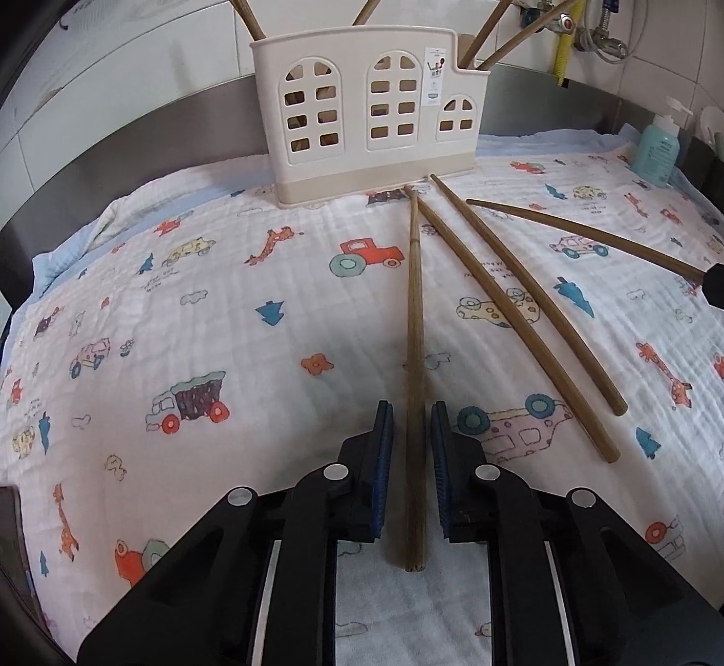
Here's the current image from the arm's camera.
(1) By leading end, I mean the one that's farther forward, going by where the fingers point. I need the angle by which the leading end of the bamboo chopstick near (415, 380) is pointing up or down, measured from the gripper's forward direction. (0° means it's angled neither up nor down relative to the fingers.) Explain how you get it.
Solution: Ends: upper (414, 187); lower (416, 571)
Axis, lower to upper (right, down, forward): x=0.09, y=-0.81, z=0.58
Fingers: x=0.14, y=-0.27, z=0.95
Result: up by 38 deg
